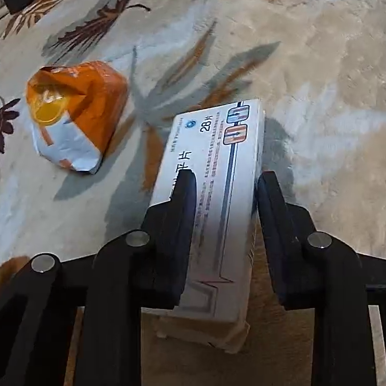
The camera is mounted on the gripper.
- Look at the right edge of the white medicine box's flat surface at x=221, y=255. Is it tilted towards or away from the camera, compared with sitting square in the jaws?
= towards the camera
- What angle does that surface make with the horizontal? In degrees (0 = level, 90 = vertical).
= 5°
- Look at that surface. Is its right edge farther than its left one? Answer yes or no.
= no
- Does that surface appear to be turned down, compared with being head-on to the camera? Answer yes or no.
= no
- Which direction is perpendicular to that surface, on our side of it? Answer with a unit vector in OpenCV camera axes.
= x=-0.42, y=-0.43, z=-0.80
